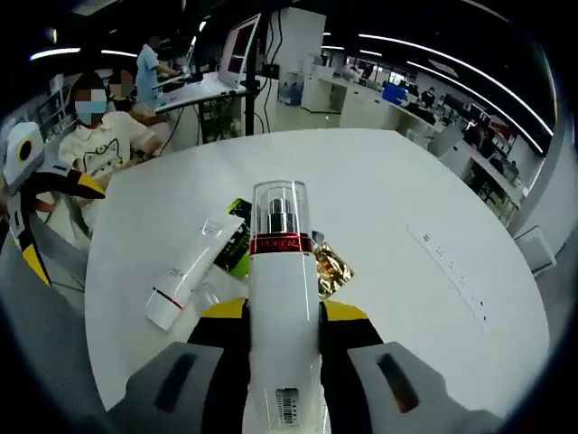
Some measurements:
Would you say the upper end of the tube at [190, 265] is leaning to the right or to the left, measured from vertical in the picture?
right
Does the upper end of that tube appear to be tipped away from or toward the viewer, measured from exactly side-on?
away
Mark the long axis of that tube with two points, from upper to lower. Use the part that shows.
[231, 210] and [154, 322]
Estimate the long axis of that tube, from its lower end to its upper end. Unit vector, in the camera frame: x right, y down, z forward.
(0.26, -0.61, 0.75)
